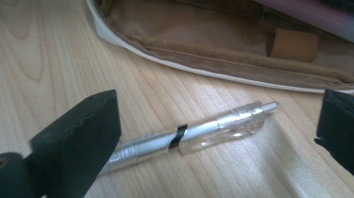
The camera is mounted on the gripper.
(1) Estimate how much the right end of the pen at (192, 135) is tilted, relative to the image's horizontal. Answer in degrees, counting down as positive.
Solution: -15
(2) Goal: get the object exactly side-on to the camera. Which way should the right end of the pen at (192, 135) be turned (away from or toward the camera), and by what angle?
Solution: turn it 7° toward the camera
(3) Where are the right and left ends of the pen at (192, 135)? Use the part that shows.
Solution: (280, 111) and (97, 161)
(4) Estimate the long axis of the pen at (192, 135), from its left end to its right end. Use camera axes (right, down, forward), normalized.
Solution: (0.97, -0.23, 0.07)
